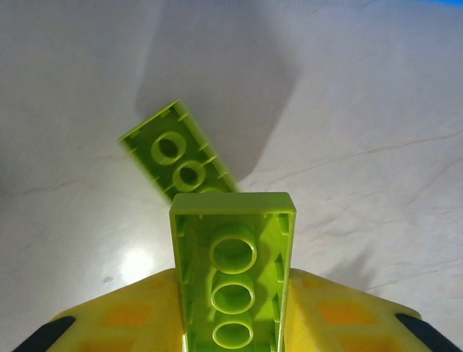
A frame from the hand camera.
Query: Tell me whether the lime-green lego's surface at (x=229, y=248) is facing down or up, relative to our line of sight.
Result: Down.
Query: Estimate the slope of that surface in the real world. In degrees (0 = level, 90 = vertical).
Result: 10°.
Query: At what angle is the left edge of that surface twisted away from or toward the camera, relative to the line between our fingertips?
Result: 3° toward the camera.
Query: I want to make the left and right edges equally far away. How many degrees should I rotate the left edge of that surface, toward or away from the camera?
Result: Turn it 4° away from the camera.
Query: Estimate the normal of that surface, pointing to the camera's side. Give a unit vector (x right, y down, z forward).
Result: (0.06, 0.38, -0.92)
